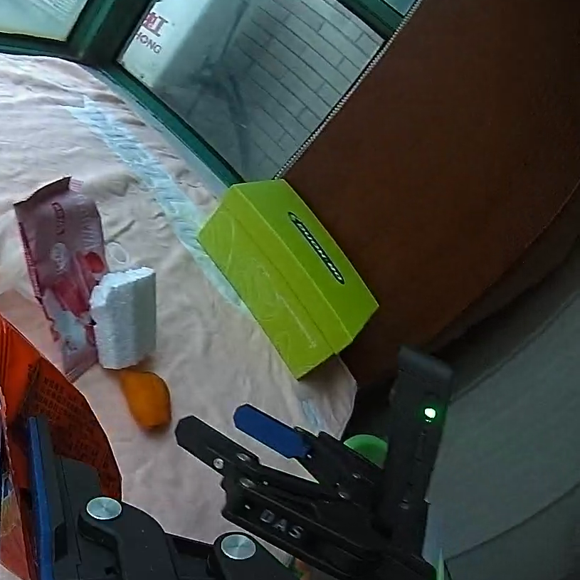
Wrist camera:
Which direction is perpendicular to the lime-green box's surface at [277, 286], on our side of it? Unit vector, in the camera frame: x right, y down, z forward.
(-0.40, 0.22, -0.89)
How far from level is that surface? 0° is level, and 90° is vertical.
84°.
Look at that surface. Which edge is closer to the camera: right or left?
The right edge.
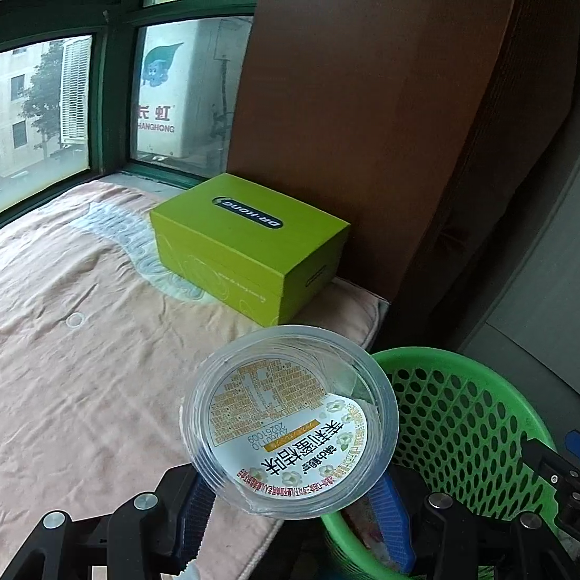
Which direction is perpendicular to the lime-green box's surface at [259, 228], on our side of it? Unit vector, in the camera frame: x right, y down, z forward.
(0.11, -0.72, -0.69)
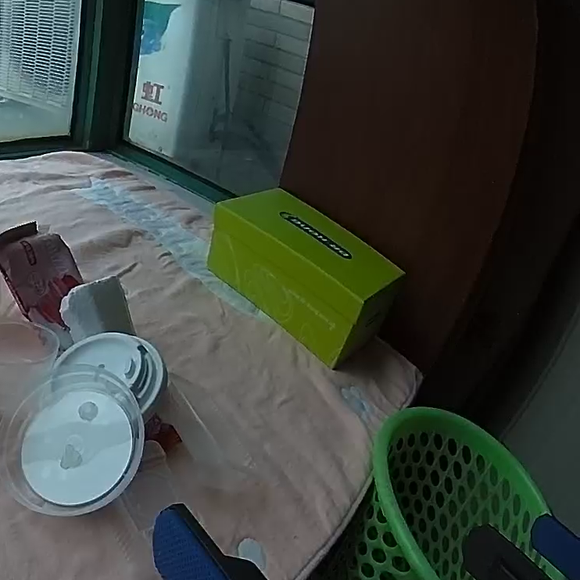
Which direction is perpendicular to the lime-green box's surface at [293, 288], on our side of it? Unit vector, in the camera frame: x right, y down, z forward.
(-0.55, 0.25, -0.80)
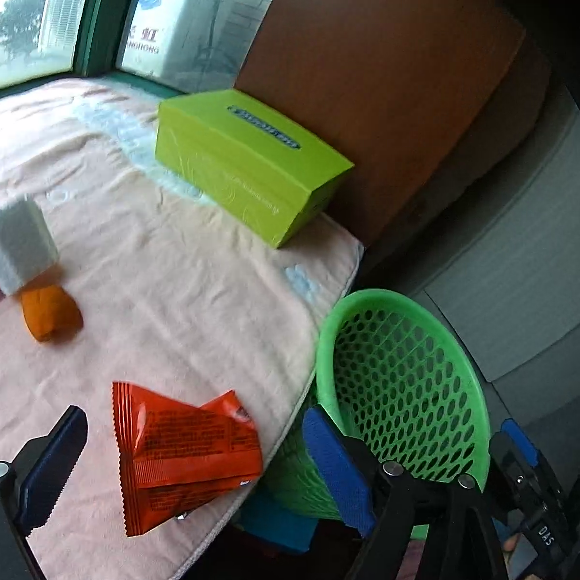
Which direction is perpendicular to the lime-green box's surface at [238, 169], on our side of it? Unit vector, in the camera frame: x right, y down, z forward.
(-0.51, 0.52, -0.69)
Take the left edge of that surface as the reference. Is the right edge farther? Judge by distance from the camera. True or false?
False.
